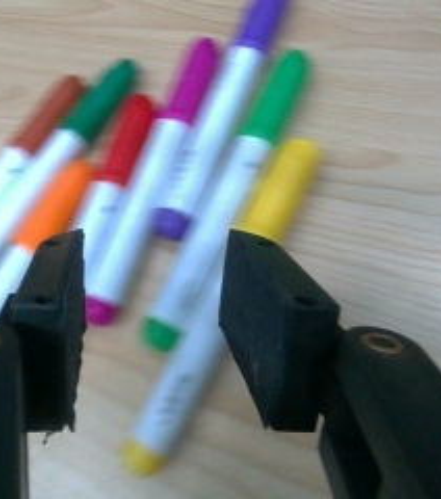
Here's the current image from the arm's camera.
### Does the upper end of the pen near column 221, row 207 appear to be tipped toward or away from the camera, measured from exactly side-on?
Away

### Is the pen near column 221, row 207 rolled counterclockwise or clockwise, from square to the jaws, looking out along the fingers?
Clockwise

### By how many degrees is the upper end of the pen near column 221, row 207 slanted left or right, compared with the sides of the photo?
Right by 27 degrees

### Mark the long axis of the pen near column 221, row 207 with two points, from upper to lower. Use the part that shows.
column 299, row 51 and column 152, row 345

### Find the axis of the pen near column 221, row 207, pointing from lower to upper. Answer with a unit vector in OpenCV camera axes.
x=0.41, y=-0.87, z=0.28

